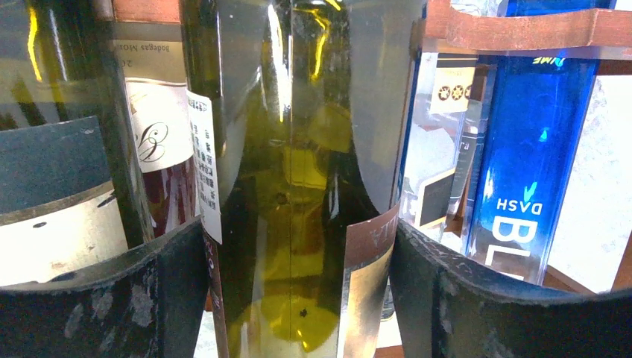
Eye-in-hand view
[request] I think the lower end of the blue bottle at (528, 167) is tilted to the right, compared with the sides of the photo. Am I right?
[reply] no
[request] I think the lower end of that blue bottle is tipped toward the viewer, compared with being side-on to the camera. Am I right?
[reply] no
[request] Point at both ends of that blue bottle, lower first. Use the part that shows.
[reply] (502, 274) and (556, 50)
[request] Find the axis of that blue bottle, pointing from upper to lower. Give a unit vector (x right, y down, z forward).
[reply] [-0.05, 0.96, 0.28]
